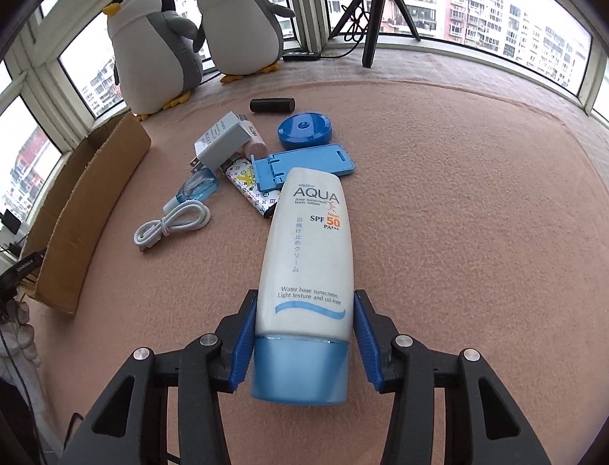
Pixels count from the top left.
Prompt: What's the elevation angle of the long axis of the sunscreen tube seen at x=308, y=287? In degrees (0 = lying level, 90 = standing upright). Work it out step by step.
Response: Ends: lower x=300, y=404; upper x=315, y=168
Axis, upper to lower (right, down, forward): (-0.07, 0.83, -0.55)
Up: (-0.15, -0.49, -0.86)
Result: 5°

